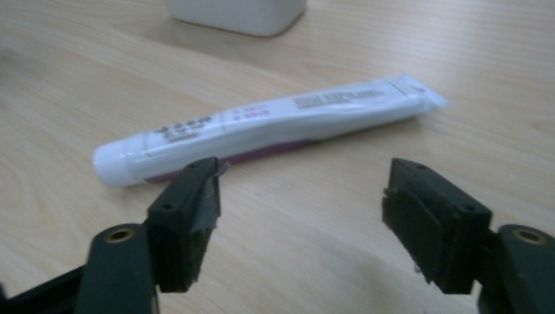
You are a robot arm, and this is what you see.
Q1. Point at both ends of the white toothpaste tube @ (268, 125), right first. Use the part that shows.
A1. (443, 86) and (93, 165)

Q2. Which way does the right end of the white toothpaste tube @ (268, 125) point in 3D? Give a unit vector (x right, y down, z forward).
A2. (0.97, -0.22, 0.04)

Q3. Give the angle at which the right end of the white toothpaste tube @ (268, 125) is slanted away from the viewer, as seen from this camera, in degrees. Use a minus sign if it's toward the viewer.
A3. 3

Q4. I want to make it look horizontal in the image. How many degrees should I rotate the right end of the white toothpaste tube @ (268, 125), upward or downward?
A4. Turn it 13 degrees downward

